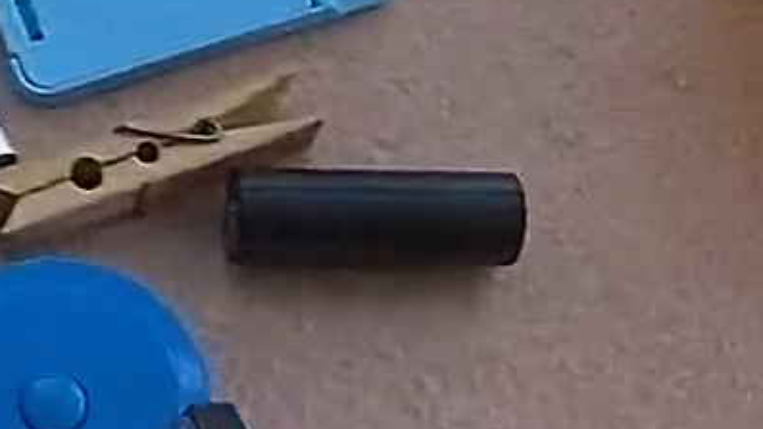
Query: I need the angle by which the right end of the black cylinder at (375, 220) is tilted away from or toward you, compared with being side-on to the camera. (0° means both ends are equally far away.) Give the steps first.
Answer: Ends: right (525, 219); left (224, 219)
Axis, left to right (right, down, forward): x=0.96, y=0.01, z=0.28
Result: away by 16 degrees
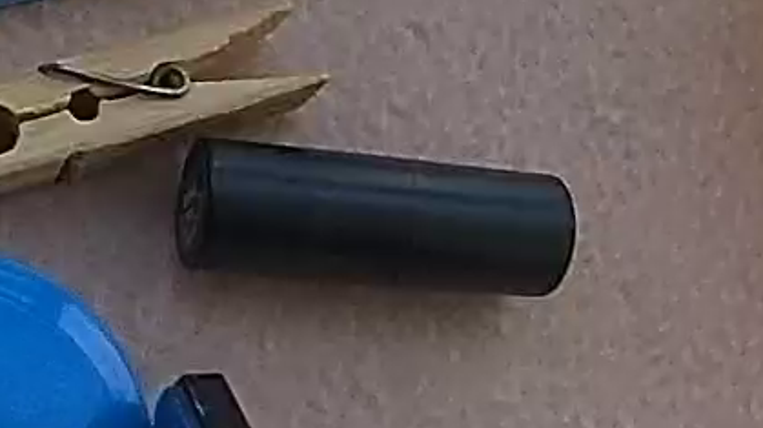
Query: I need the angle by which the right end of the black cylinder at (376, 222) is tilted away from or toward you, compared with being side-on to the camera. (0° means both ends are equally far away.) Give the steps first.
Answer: Ends: right (574, 248); left (177, 195)
Axis, left to right (right, down, forward): x=0.91, y=0.13, z=0.40
Result: away by 24 degrees
